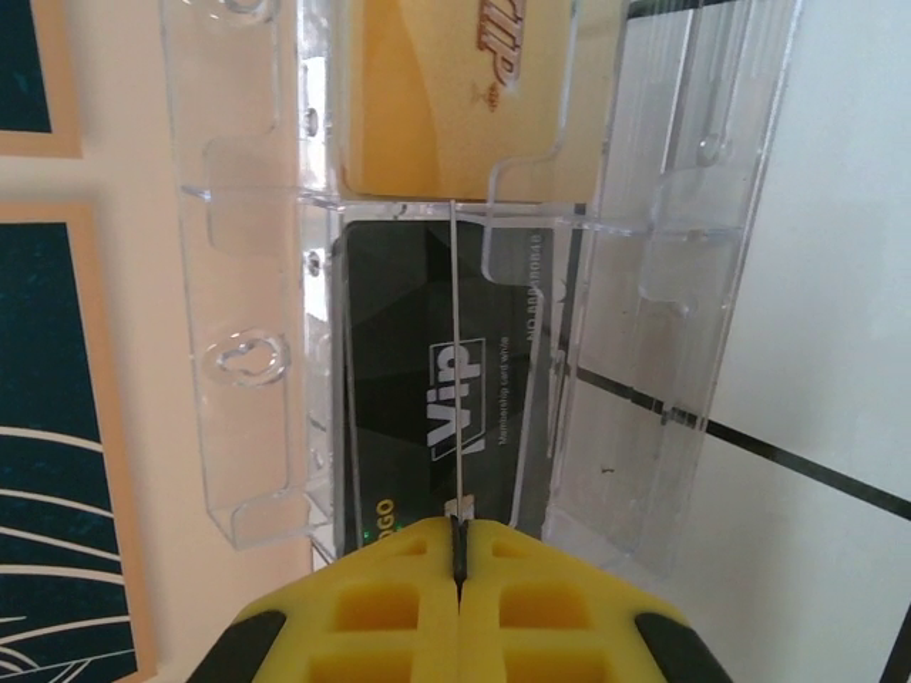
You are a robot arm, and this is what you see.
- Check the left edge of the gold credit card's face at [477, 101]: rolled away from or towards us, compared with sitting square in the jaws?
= Towards us
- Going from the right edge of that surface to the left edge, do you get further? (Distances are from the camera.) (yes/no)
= No
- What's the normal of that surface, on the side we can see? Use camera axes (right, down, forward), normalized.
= (0.22, 0.34, -0.92)
